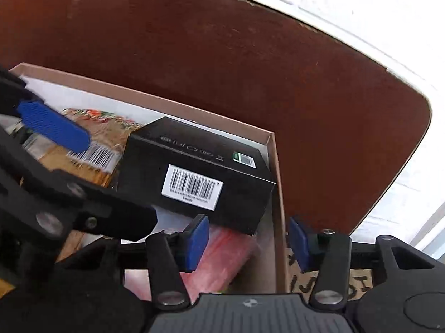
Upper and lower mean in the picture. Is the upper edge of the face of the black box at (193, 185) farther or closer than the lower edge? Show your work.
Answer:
Normal (right, down, forward): x=0.03, y=0.24, z=-0.97
Result: closer
